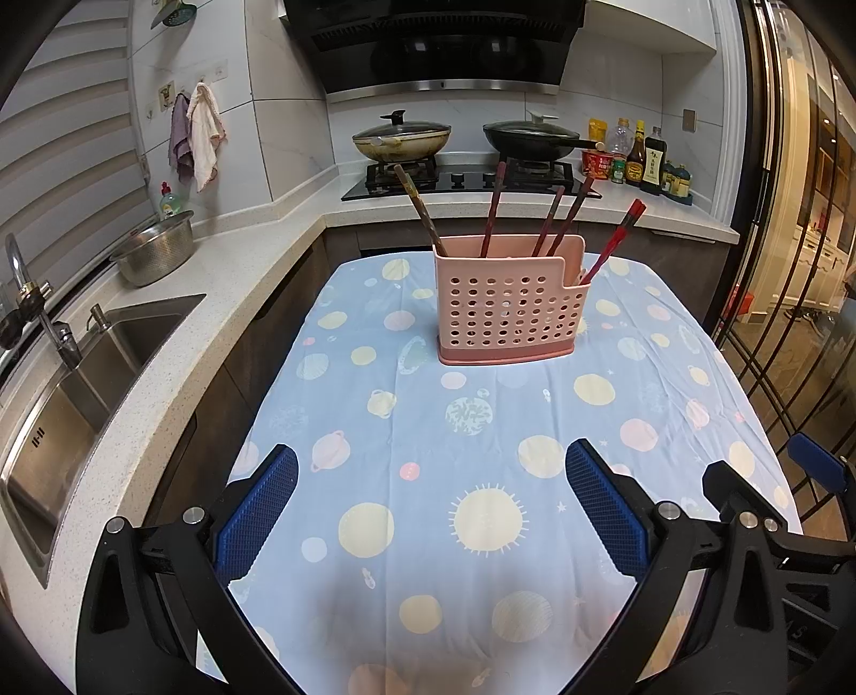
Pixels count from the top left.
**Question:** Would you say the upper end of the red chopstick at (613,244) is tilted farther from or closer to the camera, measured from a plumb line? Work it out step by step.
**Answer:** Ends: upper (642,201); lower (582,285)
Axis, lower to upper (right, down, forward): [0.41, -0.68, -0.61]
Up: [-0.06, -0.75, -0.66]
Result: Farther from the camera

